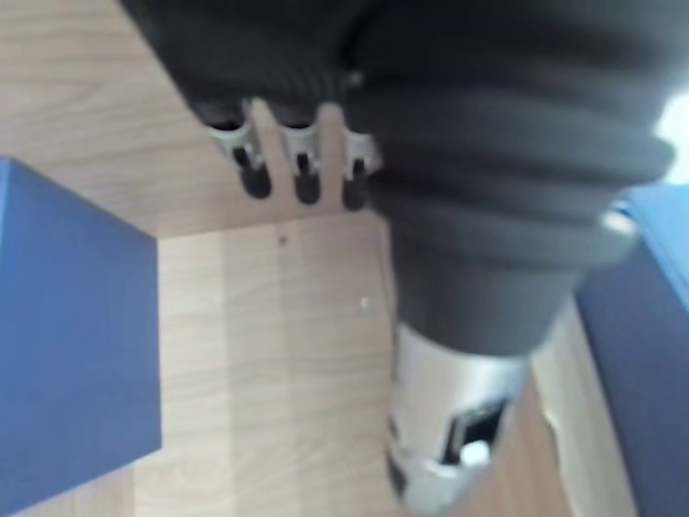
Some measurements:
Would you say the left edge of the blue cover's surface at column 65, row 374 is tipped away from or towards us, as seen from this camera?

towards us

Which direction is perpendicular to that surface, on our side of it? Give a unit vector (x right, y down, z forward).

x=0.99, y=-0.15, z=-0.06

